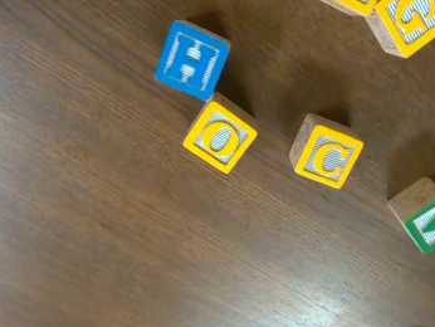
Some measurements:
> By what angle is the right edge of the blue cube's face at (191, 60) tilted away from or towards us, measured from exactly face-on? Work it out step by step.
Normal (right, down, forward): (0.00, 0.30, -0.95)
Result: 3° towards
